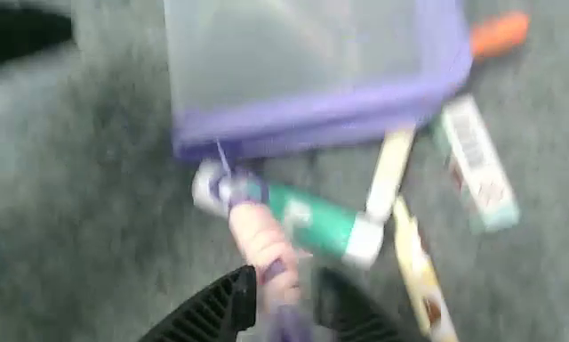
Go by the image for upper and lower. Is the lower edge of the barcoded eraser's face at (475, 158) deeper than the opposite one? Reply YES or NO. NO
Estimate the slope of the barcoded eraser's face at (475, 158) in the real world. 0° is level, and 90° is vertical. 5 degrees.
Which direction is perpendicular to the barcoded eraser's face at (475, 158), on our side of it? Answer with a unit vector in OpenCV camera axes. [-0.06, -0.31, -0.95]
